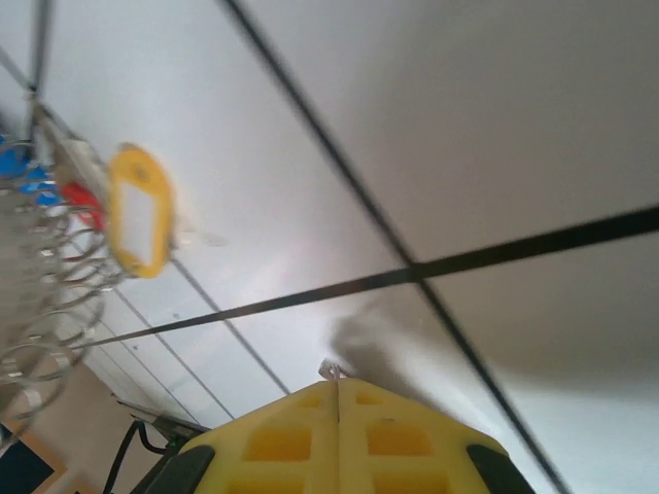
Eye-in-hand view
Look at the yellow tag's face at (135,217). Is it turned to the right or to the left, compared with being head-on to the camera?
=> left
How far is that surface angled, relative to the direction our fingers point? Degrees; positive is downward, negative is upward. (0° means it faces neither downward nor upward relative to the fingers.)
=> 1
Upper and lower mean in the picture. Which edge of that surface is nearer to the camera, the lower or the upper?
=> upper
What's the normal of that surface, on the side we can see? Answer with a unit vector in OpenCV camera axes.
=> [-0.46, 0.42, -0.79]
